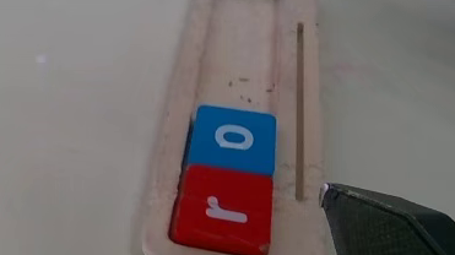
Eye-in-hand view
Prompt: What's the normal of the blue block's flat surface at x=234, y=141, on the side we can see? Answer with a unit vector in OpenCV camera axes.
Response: (0.14, -0.68, -0.72)

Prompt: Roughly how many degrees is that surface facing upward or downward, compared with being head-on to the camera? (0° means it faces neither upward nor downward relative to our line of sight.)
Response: 42° upward

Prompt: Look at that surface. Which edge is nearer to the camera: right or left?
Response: The left edge

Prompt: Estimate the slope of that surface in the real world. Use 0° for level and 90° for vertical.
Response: 2°

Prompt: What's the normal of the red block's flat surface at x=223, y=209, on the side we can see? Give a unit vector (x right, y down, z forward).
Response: (0.16, -0.64, -0.75)

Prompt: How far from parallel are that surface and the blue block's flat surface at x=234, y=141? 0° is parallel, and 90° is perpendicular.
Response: 3°

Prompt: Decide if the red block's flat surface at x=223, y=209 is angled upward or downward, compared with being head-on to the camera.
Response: Upward

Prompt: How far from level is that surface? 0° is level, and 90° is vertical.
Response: 2°

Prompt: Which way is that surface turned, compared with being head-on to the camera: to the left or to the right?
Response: To the right

